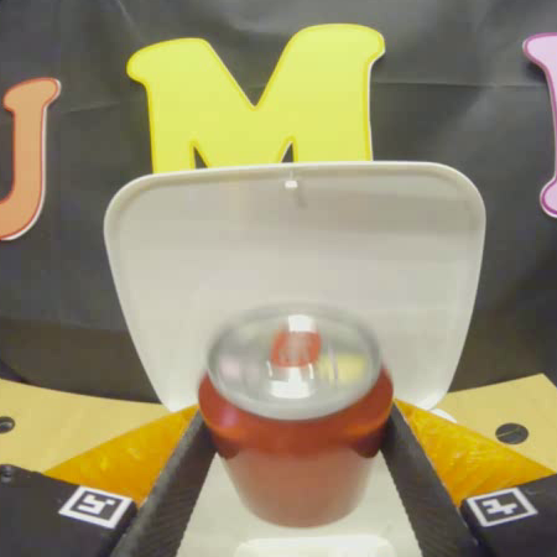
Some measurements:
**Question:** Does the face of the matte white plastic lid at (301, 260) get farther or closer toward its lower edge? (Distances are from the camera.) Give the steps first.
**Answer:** Normal (right, down, forward): x=0.02, y=0.46, z=-0.89
Result: Farther.

